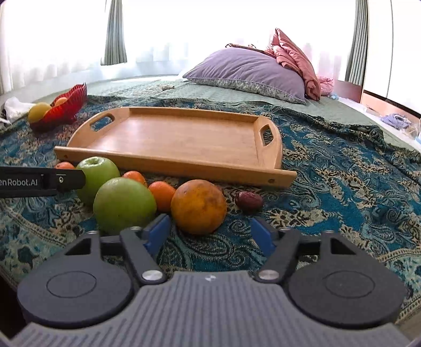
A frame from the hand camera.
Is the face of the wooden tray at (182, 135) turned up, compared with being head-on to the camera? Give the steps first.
Normal (right, down, forward): x=0.05, y=-0.83, z=-0.55
Result: yes
